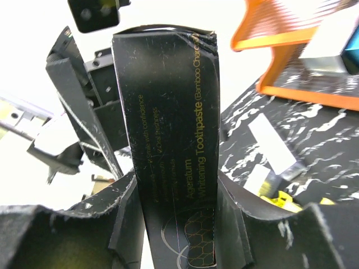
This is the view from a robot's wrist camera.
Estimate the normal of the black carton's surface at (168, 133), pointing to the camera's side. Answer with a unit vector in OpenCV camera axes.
x=0.02, y=0.37, z=-0.93
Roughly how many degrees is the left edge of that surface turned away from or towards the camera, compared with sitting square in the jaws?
Towards by 1°
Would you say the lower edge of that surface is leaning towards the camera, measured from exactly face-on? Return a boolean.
False
